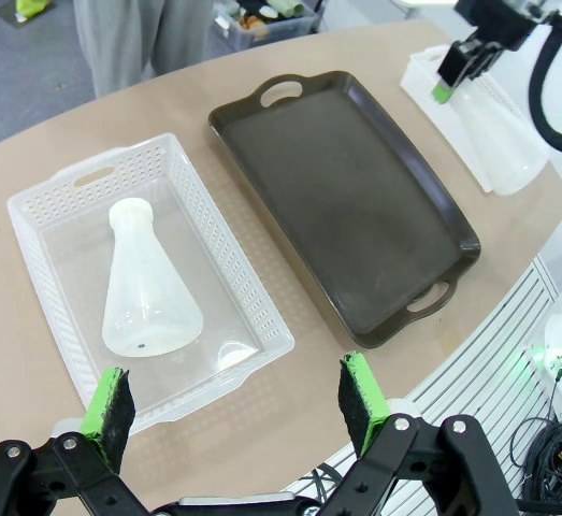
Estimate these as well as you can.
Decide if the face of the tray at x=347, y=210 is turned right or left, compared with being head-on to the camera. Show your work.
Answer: Normal (right, down, forward): (0.26, -0.33, -0.91)
Result: right
